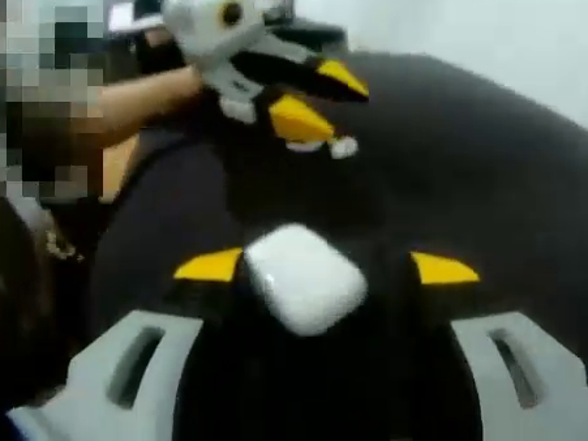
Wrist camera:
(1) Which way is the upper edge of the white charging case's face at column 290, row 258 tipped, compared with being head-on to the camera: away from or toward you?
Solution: away
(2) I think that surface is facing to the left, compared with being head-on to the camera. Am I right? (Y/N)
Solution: Y
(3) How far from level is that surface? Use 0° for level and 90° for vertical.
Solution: 8°
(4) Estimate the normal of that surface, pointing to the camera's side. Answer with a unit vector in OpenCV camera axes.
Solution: x=-0.17, y=-0.70, z=-0.69
